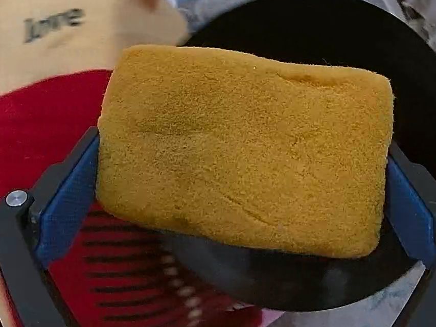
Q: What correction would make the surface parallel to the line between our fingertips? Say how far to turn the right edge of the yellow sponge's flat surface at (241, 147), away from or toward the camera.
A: Turn it 7° away from the camera.
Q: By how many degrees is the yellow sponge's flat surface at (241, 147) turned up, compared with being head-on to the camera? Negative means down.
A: 5
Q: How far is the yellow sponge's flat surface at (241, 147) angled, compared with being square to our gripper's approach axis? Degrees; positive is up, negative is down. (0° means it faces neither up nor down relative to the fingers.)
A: 38
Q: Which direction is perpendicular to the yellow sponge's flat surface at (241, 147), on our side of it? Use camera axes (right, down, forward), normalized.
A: [-0.16, -0.04, -0.99]
